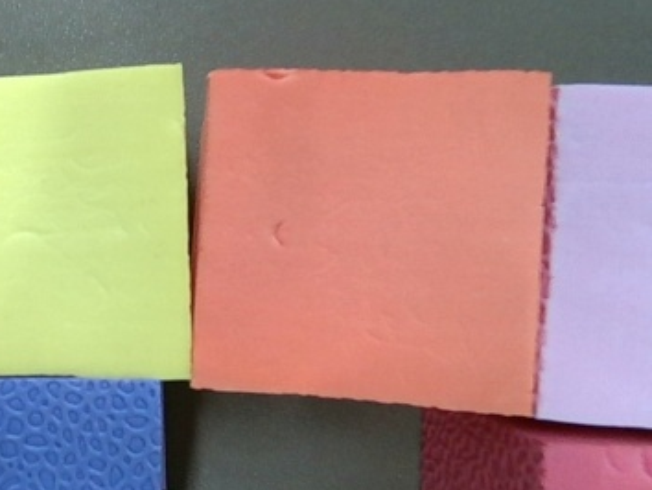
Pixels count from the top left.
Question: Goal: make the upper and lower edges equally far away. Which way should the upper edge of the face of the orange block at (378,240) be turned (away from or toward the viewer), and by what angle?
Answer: Turn it toward the viewer by 3 deg.

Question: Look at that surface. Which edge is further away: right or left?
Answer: Right.

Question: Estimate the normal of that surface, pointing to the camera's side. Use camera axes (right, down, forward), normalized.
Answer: [0.20, -0.04, -0.98]

